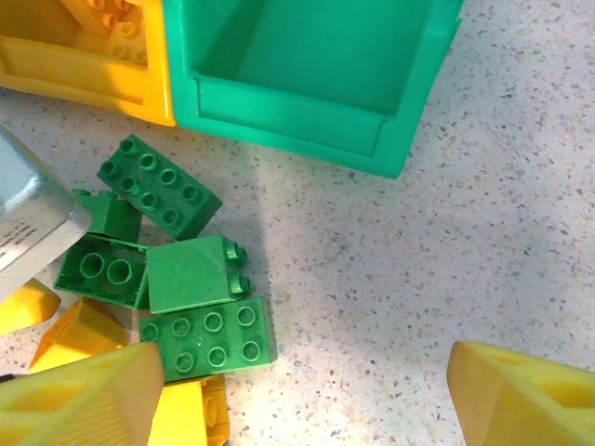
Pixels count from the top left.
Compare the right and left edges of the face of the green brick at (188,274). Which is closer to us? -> the right edge
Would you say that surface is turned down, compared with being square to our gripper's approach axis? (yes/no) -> no
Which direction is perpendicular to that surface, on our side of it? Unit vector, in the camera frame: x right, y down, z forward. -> [-0.10, -0.26, -0.96]
